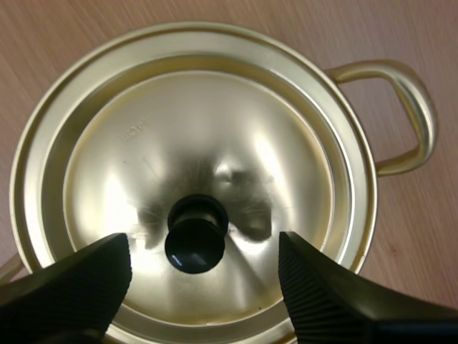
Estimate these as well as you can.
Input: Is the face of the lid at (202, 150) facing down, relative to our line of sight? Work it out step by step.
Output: Normal (right, down, forward): (0.03, 0.22, -0.98)
Result: Yes.
